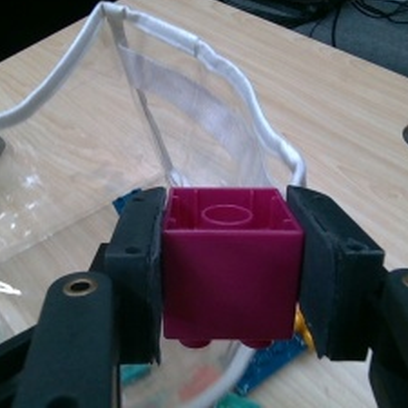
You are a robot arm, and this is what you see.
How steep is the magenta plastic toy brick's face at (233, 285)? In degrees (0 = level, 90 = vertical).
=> 53°
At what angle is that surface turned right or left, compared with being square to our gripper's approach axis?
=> 1° left
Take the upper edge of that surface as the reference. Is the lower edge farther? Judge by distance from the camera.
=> Yes
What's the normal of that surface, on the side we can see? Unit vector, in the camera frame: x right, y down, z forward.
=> (0.01, 0.29, -0.96)
